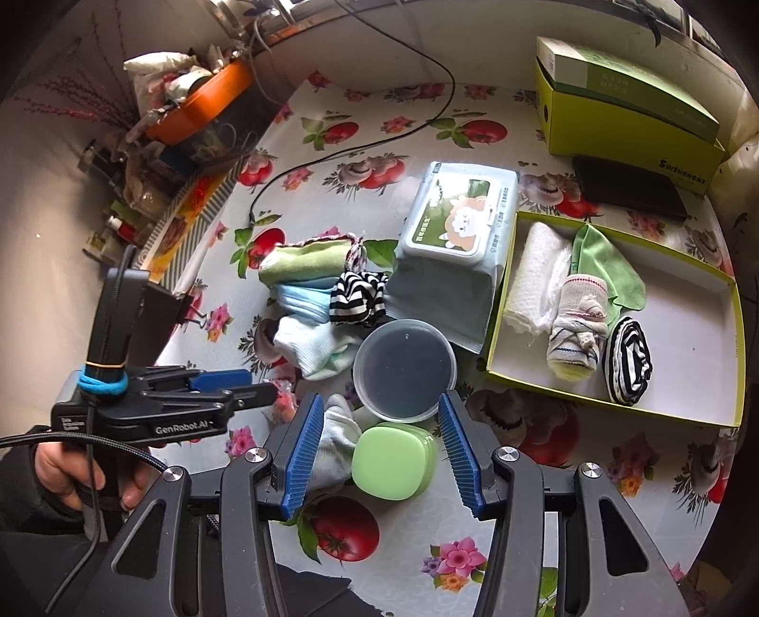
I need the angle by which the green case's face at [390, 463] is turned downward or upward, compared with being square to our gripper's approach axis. Up by 36°.
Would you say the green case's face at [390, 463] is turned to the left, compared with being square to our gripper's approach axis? Yes.
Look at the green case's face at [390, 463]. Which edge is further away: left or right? Left.
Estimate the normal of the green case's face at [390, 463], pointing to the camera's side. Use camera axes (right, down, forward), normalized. [-0.31, -0.39, -0.87]
